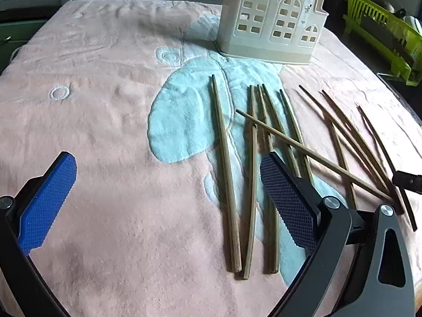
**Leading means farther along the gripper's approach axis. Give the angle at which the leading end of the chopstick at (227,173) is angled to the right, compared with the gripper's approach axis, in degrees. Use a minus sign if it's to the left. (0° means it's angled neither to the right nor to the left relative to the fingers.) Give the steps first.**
Ends: upper (212,74); lower (236,272)
Axis, lower to upper (right, down, forward): [-0.08, -0.83, 0.56]
Fingers: [-0.18, -0.54, 0.83]
Result: 3

